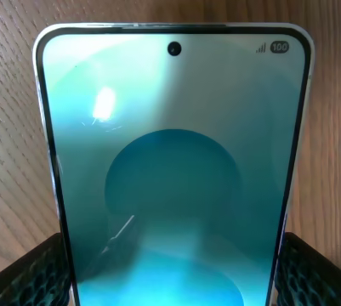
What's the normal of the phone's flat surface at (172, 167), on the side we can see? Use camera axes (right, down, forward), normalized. x=0.02, y=0.31, z=-0.95
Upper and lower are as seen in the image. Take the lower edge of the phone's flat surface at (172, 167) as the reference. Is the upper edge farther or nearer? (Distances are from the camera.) nearer
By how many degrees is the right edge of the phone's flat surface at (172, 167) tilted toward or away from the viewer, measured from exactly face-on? 2 degrees away
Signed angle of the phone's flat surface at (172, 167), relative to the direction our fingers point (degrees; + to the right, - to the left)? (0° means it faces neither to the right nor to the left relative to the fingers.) 1
